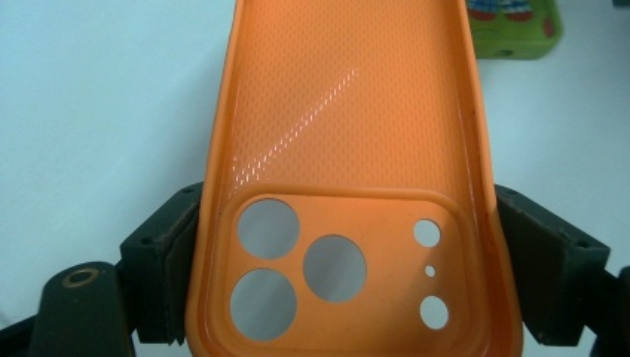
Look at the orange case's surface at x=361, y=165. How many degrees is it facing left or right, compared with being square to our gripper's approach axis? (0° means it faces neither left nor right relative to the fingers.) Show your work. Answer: Normal (right, down, forward): (0.02, -0.35, -0.94)
Fingers: (0.00, -0.30, 0.95)
Result: right by 2 deg
